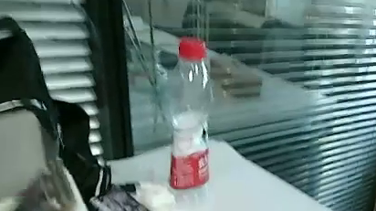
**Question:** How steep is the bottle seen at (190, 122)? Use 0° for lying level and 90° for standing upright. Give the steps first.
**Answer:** Ends: upper (193, 38); lower (188, 200)
Axis, lower to upper (right, down, forward): [0.06, -0.99, -0.15]
Up: [0.02, -0.94, -0.34]
Result: 79°

